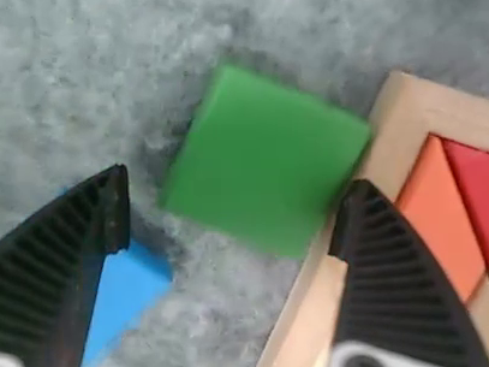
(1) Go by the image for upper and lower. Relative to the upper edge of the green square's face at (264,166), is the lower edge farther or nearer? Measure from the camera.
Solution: Farther.
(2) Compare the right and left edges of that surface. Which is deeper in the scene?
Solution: The right edge.
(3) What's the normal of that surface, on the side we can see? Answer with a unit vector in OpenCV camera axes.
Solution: x=0.10, y=0.43, z=-0.90
